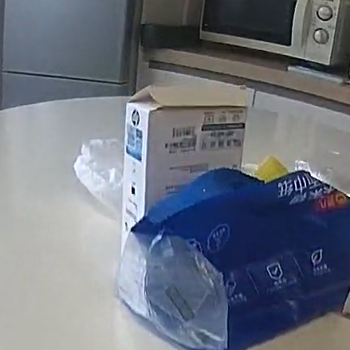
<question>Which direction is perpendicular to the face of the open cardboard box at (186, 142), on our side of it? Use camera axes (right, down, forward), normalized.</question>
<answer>[0.52, 0.29, -0.80]</answer>
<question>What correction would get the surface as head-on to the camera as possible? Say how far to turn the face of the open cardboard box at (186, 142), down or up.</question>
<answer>Turn it up by 17 degrees</answer>
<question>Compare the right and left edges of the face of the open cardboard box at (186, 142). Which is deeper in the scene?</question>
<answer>The right edge</answer>
